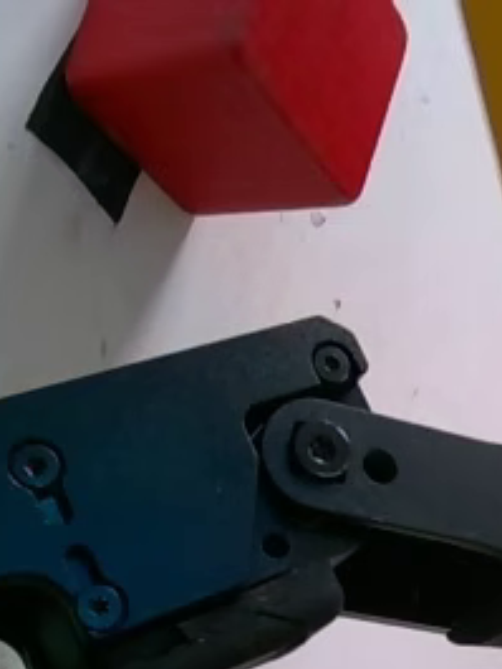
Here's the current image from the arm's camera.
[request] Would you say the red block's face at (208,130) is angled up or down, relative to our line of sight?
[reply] Down.
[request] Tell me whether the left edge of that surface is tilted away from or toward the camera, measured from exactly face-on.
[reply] Away.
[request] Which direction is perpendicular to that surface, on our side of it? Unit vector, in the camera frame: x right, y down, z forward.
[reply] (-0.34, 0.85, -0.40)
